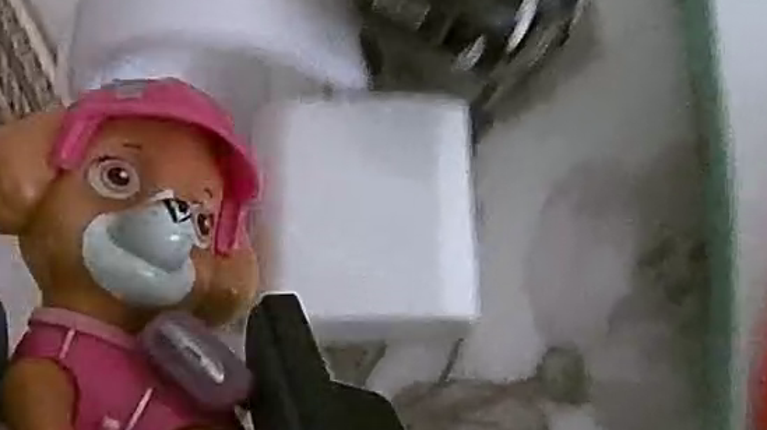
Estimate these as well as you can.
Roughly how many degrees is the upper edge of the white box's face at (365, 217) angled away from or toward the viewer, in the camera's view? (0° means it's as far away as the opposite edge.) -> 18 degrees away from the viewer.
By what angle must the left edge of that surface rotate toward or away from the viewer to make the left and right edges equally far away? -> Turn it 2 degrees away from the viewer.
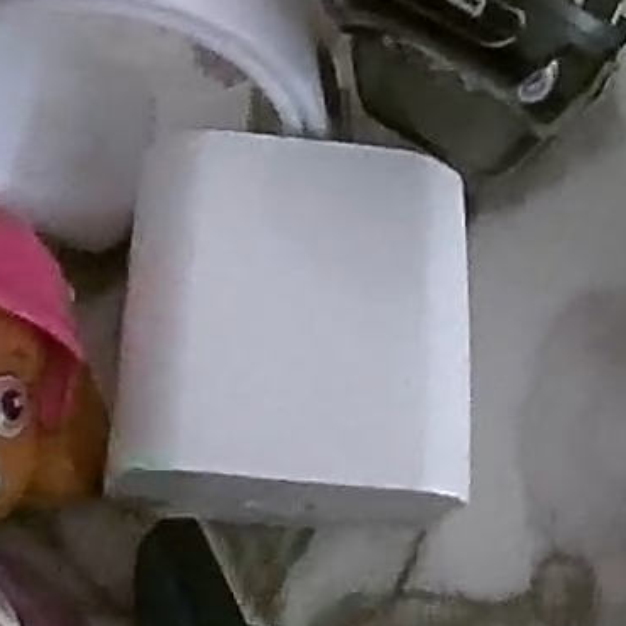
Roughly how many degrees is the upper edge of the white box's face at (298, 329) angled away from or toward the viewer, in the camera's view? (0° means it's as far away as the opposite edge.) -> 19 degrees away from the viewer.
